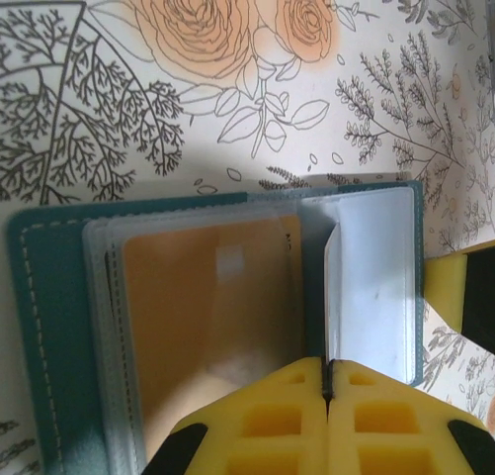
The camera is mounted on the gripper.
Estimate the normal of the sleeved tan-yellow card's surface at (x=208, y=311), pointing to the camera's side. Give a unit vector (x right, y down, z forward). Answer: [0.58, 0.05, -0.81]
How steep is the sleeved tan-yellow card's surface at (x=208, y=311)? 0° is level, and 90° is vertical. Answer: 2°
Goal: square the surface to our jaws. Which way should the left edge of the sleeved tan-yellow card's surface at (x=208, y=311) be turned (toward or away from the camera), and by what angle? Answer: Turn it away from the camera by 47°
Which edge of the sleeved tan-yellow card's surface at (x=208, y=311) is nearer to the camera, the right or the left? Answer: The left edge
